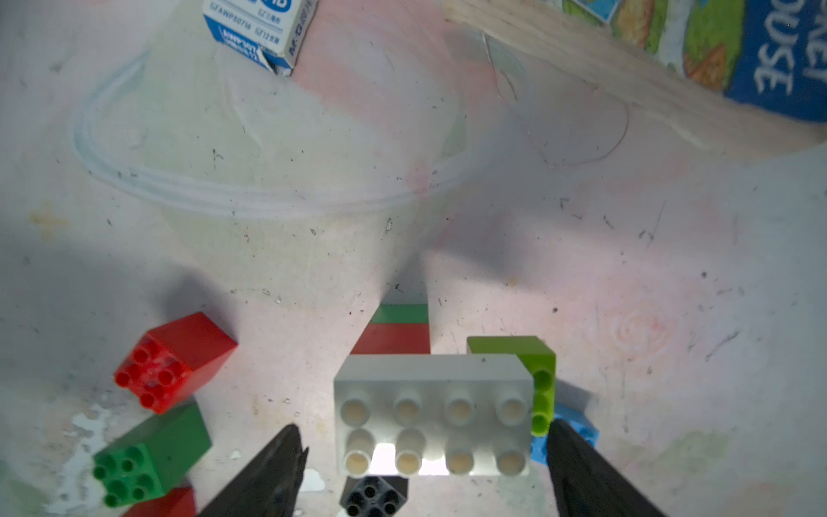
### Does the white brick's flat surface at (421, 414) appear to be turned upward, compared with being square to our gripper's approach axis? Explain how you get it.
Normal (right, down, forward): [0.00, -0.04, -1.00]
Fingers: [0.02, -0.42, 0.91]
Result: yes

